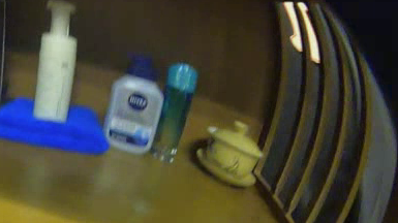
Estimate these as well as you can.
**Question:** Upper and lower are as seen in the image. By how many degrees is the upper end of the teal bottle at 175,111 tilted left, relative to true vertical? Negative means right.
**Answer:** 4

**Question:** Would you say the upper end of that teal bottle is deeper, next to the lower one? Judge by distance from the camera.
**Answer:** no

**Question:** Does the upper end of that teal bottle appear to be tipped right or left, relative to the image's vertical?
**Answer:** right

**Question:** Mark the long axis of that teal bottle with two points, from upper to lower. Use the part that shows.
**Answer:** 182,62 and 162,161

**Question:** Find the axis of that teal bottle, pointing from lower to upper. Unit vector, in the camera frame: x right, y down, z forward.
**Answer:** (0.29, -0.94, -0.15)

